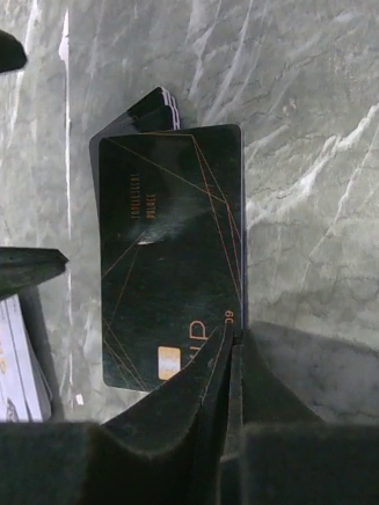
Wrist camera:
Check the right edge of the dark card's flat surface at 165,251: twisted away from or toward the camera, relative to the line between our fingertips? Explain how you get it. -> Normal (right, down, forward): (-0.64, -0.02, -0.77)
Line between the fingertips: (0.99, 0.00, -0.13)
Result: toward
